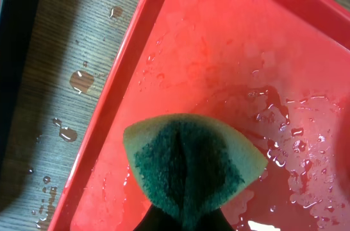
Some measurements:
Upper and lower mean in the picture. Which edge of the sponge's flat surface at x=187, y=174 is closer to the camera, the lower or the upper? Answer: Lower.
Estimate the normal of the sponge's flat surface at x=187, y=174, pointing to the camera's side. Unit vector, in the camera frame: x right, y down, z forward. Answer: [-0.02, -0.41, -0.91]
